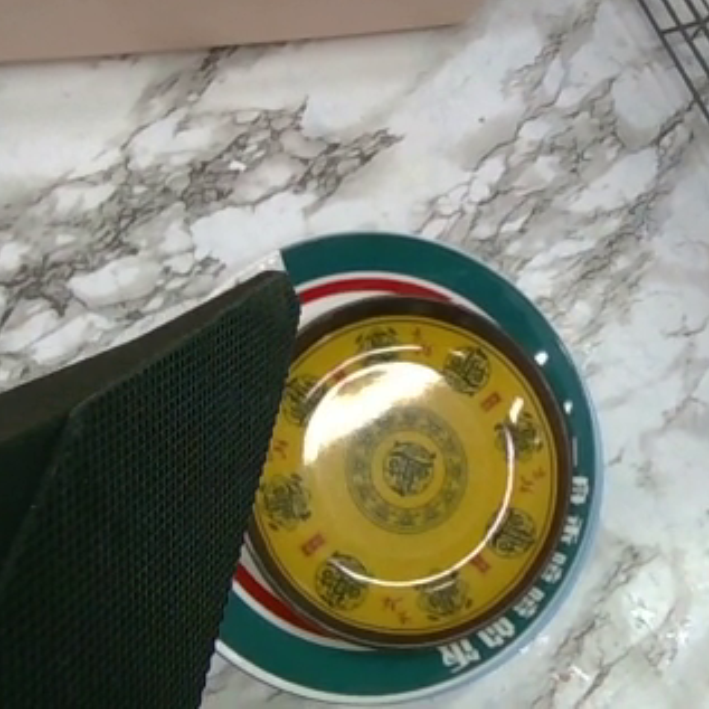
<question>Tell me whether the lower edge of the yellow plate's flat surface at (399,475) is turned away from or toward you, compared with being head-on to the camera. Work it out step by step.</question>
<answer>Normal (right, down, forward): (0.21, -0.31, -0.93)
Result: toward me</answer>
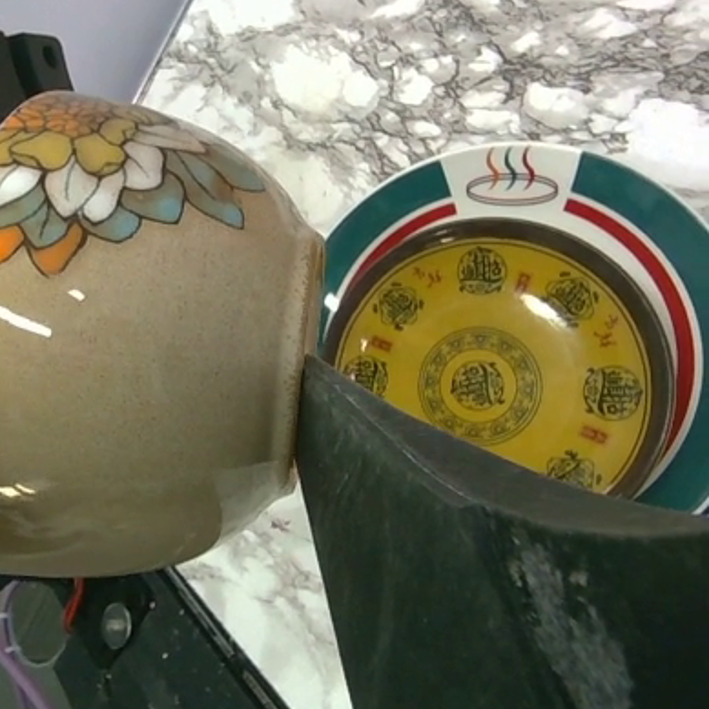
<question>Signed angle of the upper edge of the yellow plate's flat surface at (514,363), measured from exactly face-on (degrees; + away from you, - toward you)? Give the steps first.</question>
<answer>Normal (right, down, forward): (-0.45, -0.15, -0.88)
Result: 8</answer>
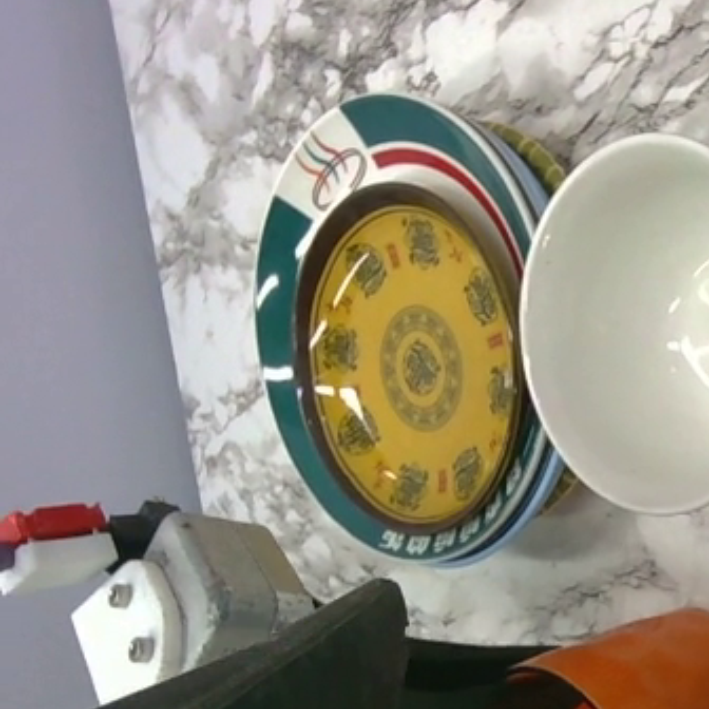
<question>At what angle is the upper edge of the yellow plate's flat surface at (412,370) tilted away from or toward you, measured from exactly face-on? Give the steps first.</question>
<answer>Normal (right, down, forward): (-0.81, 0.06, -0.58)
Result: 6 deg toward me</answer>
